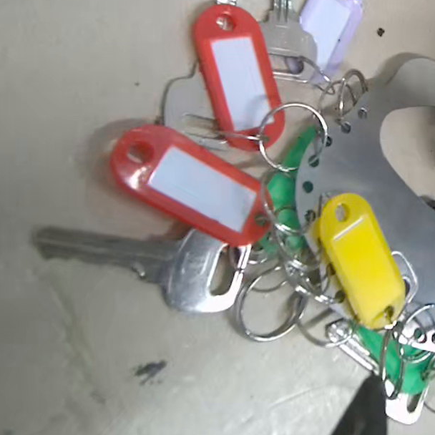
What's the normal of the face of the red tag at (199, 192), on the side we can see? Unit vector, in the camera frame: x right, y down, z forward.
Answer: x=0.39, y=0.01, z=-0.92
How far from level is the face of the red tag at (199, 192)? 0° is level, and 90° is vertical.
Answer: 6°
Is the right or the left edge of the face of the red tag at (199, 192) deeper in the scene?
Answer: the right edge
